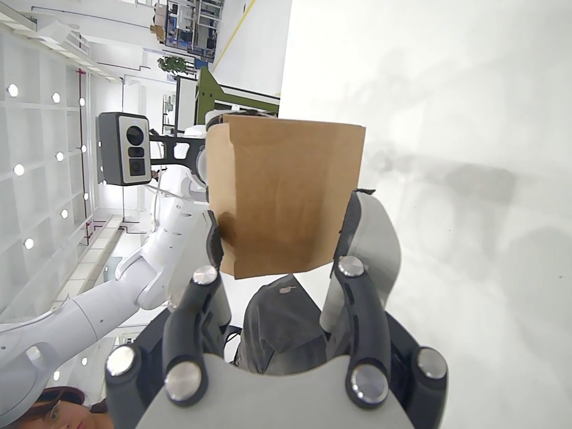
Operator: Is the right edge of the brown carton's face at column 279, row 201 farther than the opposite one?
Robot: yes
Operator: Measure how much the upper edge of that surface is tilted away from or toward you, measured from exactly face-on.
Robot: toward me by 12 deg
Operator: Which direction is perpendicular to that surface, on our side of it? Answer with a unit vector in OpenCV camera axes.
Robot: [0.25, 0.26, -0.93]
